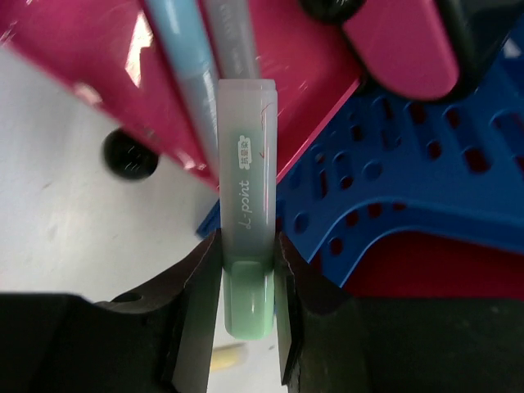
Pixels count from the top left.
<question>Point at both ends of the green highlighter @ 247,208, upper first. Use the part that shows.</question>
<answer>244,79 and 250,339</answer>
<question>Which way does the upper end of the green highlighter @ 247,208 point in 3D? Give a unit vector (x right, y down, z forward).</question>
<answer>(-0.01, -0.96, -0.29)</answer>
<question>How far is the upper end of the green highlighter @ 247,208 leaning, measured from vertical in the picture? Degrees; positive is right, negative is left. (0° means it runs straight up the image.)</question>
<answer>-1</answer>
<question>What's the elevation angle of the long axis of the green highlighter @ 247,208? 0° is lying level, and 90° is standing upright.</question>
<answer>5 deg.</answer>
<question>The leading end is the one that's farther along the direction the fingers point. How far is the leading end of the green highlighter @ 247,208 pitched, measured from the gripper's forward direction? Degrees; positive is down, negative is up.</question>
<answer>-57</answer>
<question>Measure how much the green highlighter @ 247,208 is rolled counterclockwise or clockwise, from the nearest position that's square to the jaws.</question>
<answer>Counterclockwise by 1 deg.</answer>
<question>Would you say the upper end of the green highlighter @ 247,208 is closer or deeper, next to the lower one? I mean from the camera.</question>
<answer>Closer.</answer>
